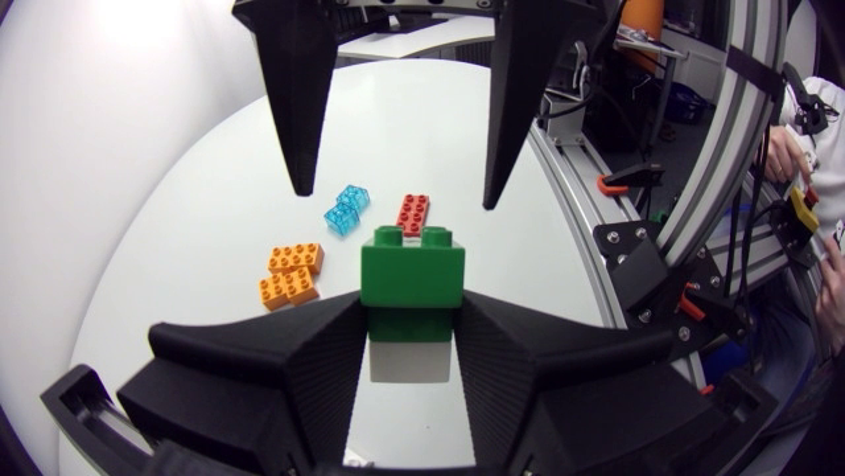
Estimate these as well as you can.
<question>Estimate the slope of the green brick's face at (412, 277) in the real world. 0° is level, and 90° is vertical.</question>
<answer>44 deg</answer>
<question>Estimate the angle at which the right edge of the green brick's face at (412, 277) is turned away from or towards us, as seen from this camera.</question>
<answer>Away from us by 1 deg</answer>
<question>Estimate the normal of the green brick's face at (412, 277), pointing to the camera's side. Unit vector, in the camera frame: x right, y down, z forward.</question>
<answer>x=0.05, y=0.05, z=-1.00</answer>
